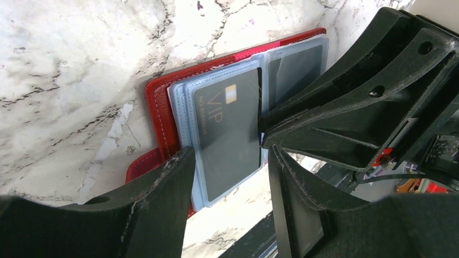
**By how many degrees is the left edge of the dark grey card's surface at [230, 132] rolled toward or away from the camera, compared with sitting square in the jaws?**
toward by 43 degrees

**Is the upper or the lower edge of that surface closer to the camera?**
upper

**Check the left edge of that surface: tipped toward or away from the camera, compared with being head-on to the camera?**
toward

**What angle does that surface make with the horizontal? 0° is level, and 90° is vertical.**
1 degree

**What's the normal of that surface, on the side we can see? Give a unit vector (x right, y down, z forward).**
(0.64, 0.36, -0.68)

